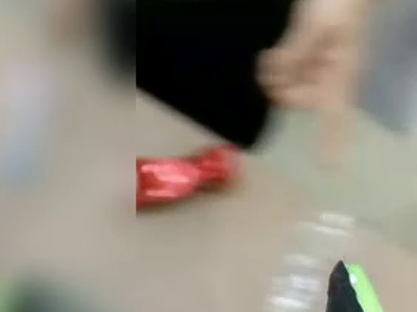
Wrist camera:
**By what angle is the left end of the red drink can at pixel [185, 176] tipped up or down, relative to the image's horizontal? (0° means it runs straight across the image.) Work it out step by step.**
Ends: left [131, 190]; right [240, 162]
Result: Down by 14 degrees.

